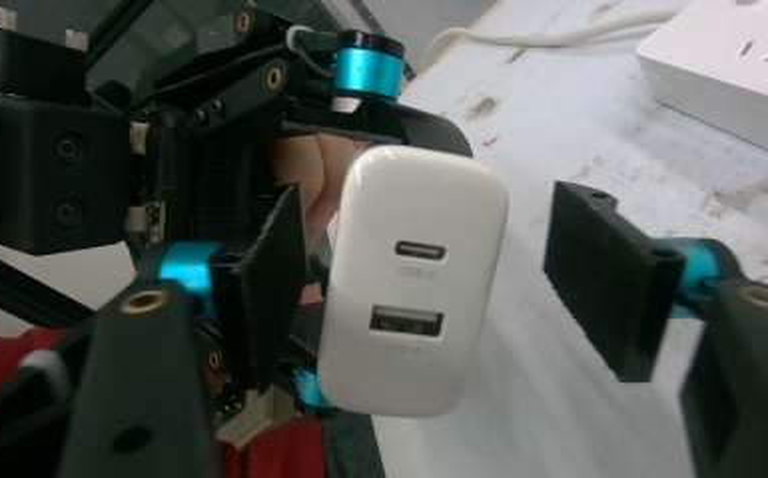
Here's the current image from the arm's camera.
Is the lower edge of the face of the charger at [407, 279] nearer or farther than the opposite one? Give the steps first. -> Normal (right, down, forward): [0.03, 0.17, -0.98]
Result: farther
